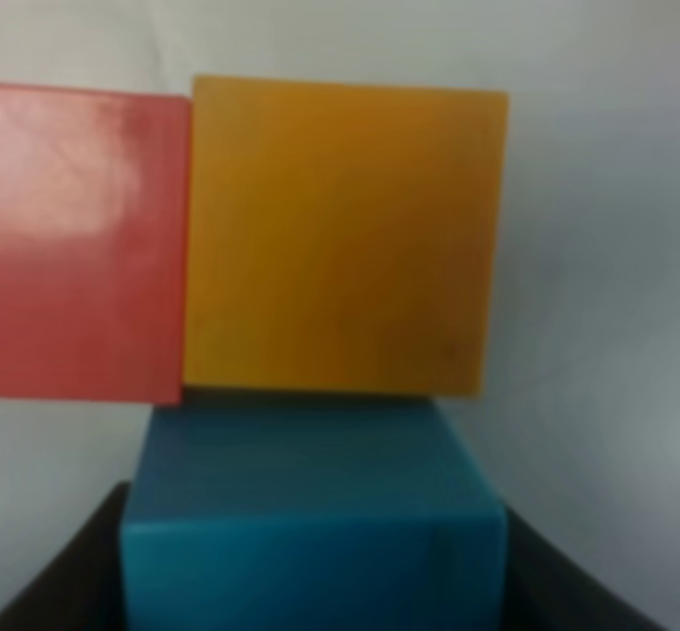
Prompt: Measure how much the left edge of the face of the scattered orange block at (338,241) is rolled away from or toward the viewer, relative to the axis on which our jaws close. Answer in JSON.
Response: {"direction": "toward", "degrees": 2}

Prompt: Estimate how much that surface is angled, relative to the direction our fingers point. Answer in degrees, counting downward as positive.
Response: -12

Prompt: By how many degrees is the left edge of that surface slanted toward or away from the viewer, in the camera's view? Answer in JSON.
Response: {"direction": "toward", "degrees": 9}

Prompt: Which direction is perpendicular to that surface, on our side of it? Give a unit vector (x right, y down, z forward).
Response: [0.16, 0.18, -0.97]

